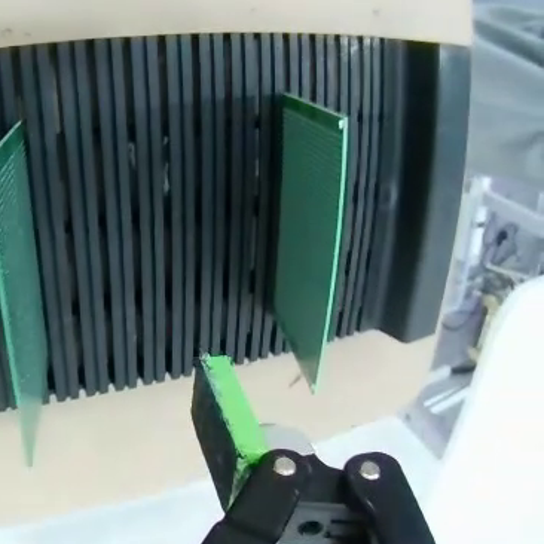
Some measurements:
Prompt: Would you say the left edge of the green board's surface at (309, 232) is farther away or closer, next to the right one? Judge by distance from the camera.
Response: farther away

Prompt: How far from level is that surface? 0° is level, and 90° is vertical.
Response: 77°

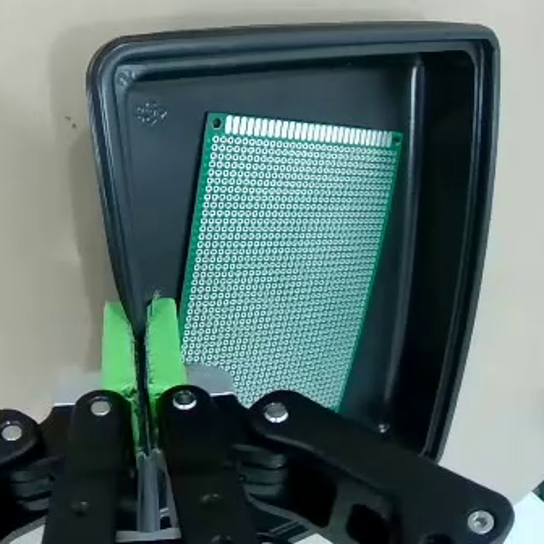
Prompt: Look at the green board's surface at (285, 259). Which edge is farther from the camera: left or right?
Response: right

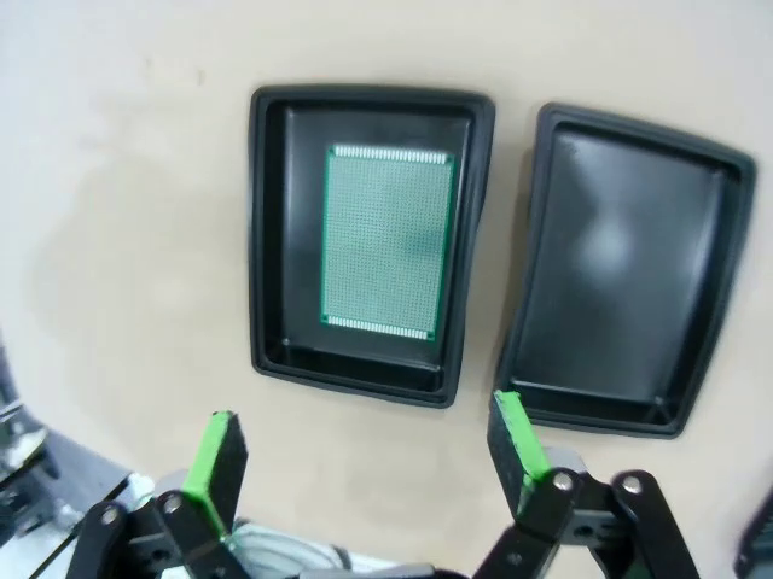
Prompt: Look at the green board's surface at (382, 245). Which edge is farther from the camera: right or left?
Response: left

